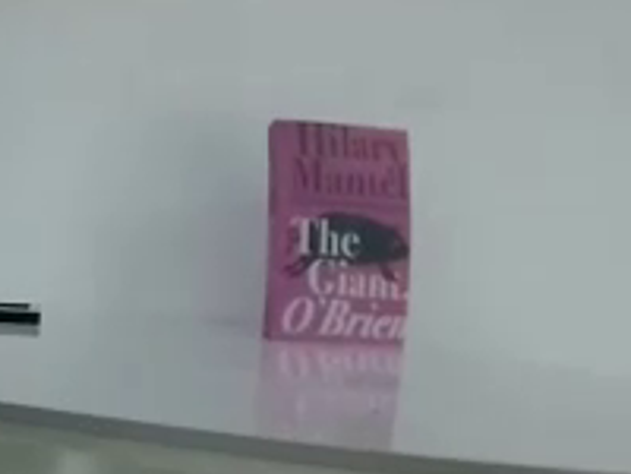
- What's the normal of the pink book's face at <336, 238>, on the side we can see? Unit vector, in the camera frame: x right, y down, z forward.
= [0.36, -0.09, -0.93]
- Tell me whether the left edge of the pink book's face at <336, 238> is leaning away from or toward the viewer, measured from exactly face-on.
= Toward.
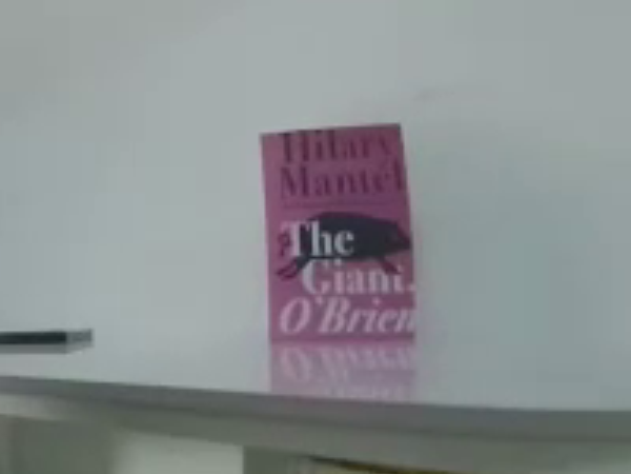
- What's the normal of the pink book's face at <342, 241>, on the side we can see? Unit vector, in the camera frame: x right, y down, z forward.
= [0.05, -0.17, -0.98]
